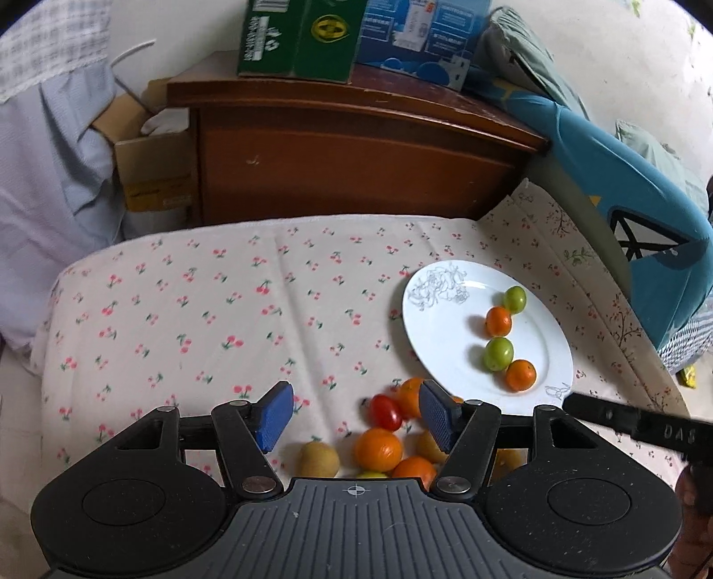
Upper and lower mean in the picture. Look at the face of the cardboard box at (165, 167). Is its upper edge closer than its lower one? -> Yes
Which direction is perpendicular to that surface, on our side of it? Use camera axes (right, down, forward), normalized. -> x=0.23, y=0.78, z=-0.59
